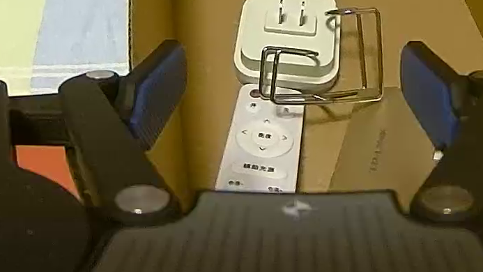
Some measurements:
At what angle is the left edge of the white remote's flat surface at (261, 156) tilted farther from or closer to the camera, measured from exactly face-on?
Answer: closer by 3°
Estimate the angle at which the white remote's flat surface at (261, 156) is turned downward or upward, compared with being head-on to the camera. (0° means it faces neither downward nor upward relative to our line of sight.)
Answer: up by 41°
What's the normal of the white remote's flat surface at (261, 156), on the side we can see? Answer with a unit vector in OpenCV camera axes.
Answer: (0.02, -0.69, -0.73)
